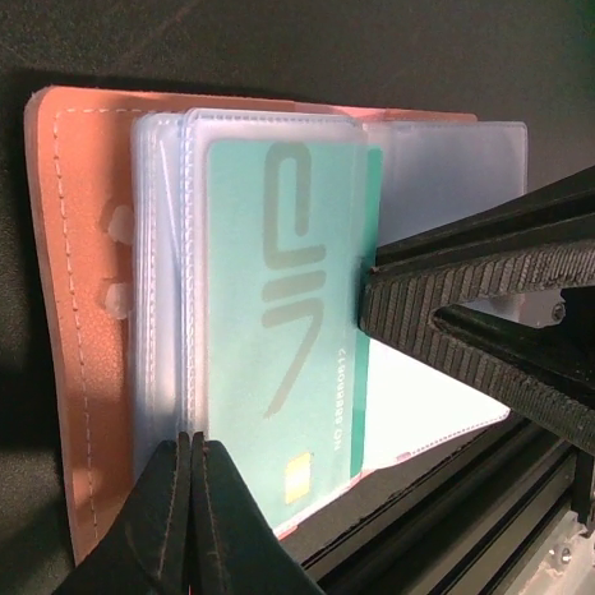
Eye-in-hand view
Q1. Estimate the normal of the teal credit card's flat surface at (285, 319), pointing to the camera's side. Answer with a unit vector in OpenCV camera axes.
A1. (0.77, 0.16, -0.61)

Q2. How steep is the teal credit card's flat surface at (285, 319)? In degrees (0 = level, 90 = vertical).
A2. 2°

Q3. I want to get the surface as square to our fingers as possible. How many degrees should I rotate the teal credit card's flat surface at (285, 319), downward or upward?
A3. turn it 14° downward

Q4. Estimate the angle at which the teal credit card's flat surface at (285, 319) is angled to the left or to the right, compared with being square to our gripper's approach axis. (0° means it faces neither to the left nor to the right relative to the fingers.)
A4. 40° to the right

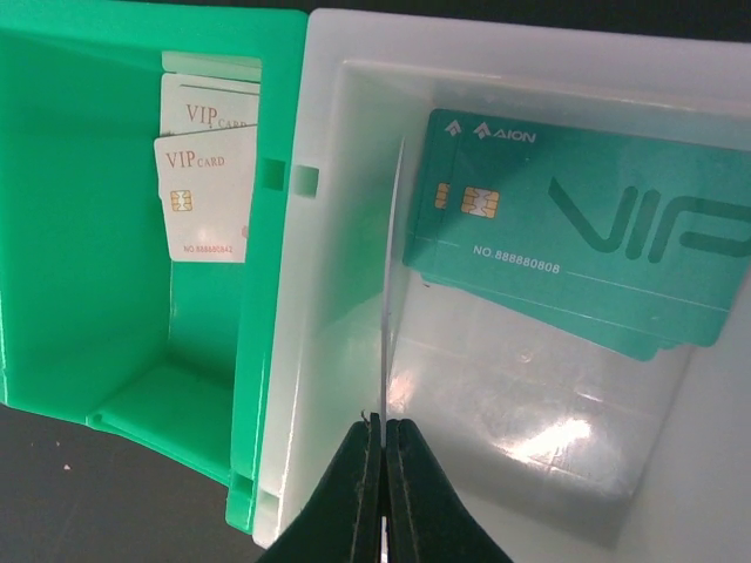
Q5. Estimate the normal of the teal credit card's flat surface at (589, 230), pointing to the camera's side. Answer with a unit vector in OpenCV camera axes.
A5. (-0.37, 0.22, -0.90)

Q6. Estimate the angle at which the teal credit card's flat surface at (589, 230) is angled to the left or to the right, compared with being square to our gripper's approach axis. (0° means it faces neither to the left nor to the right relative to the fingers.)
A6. 22° to the left

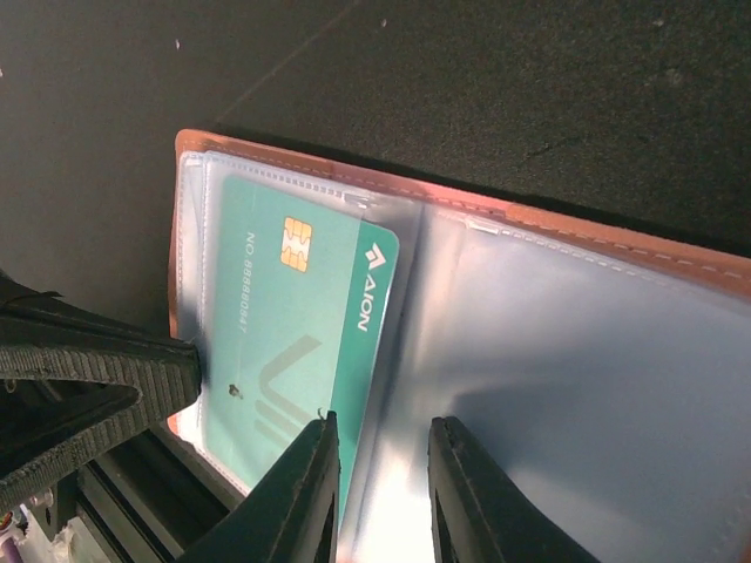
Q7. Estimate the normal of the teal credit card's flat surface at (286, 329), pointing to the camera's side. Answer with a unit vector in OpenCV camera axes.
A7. (-0.59, 0.17, -0.79)

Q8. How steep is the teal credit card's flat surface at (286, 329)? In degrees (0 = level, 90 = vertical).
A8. 3°

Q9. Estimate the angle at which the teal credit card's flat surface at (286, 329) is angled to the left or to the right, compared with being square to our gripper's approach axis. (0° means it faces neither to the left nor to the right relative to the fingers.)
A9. 37° to the left

